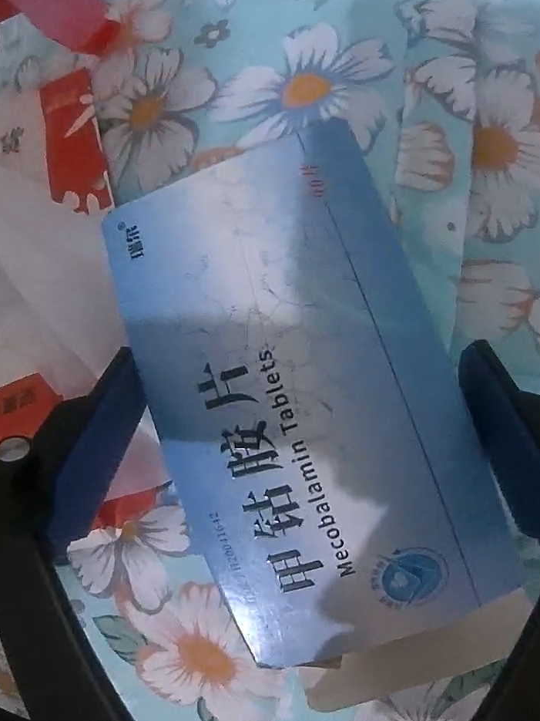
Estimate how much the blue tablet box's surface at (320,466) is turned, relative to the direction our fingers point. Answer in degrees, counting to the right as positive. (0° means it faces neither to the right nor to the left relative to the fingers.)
-2
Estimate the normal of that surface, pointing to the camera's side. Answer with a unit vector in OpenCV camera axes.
(-0.08, -0.16, -0.98)
